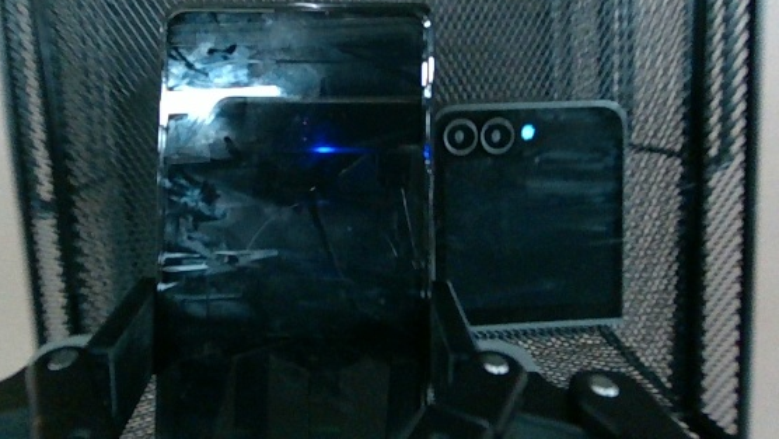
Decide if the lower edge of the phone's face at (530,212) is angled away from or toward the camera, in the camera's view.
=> Away from the camera.
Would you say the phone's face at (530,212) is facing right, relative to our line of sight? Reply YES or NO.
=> YES
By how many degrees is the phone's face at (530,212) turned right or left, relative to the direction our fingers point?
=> 0°.
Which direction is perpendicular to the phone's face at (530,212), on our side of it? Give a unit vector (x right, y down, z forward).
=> x=0.11, y=0.29, z=-0.95
